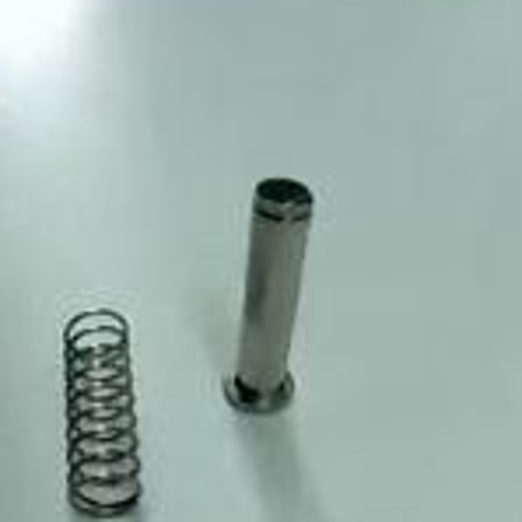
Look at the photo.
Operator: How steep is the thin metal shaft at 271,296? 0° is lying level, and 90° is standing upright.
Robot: 89 degrees
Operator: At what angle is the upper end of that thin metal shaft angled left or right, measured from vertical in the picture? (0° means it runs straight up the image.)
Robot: Right by 7 degrees
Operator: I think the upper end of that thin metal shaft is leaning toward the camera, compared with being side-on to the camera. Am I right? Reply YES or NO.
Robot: YES
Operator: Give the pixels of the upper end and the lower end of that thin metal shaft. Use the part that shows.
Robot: 285,179 and 255,413
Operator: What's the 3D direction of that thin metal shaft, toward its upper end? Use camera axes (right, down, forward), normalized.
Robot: [0.09, -0.77, -0.63]
